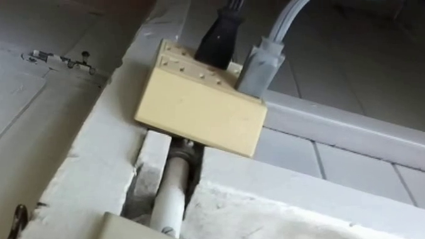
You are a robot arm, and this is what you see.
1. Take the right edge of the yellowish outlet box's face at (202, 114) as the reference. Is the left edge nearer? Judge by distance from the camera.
yes
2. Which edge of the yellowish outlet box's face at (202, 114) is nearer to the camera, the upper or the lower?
lower
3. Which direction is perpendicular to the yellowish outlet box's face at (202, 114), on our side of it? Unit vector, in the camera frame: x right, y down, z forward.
x=0.28, y=-0.28, z=-0.92
